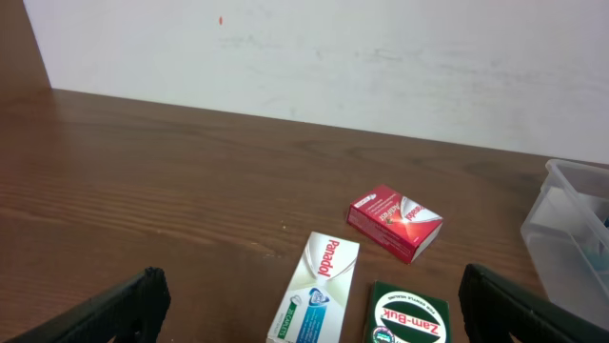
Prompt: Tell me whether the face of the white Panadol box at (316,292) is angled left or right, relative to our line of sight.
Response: Right.

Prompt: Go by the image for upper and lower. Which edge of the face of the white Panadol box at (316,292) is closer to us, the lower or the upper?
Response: Lower.

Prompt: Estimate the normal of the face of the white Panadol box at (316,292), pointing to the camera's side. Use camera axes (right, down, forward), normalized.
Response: x=0.09, y=-0.85, z=-0.53

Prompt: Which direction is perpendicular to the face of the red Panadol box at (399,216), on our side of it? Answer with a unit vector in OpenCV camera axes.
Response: x=0.10, y=-0.83, z=-0.55

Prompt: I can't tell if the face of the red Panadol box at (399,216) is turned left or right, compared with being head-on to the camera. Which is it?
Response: Right.

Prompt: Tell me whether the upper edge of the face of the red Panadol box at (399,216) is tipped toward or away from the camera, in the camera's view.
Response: Away.

